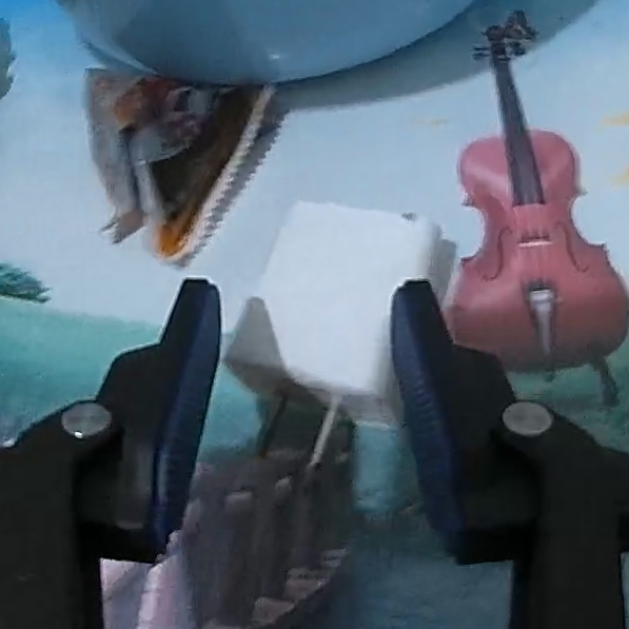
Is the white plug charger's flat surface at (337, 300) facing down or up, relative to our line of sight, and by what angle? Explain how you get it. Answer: Normal (right, down, forward): x=-0.24, y=-0.42, z=-0.88
Result: Up by 27 deg
